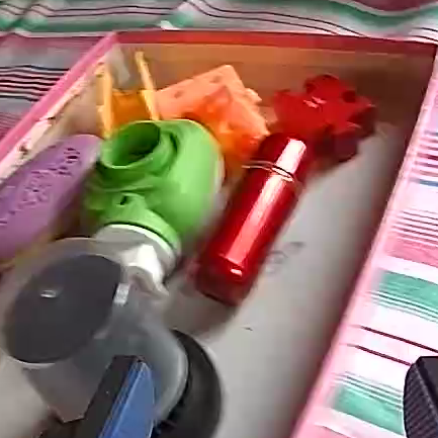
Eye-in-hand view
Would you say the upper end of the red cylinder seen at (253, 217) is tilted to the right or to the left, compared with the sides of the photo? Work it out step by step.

Ends: upper (294, 136); lower (213, 298)
Result: To the right

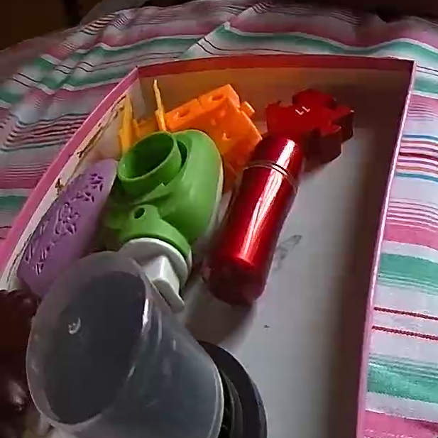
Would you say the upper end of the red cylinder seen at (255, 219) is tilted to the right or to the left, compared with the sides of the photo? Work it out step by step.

Ends: upper (286, 137); lower (231, 303)
Result: To the right

